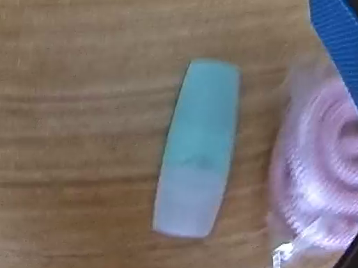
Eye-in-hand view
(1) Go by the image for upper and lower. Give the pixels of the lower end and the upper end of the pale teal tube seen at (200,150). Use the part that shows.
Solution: (179,238) and (217,60)
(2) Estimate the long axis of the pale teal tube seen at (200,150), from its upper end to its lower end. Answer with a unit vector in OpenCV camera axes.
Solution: [-0.19, 0.98, -0.11]
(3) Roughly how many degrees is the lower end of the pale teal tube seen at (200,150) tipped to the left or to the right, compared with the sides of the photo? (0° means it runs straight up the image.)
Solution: Left by 12°.
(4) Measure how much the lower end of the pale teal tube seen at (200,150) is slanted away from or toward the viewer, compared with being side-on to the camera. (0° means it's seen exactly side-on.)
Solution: Toward by 5°.
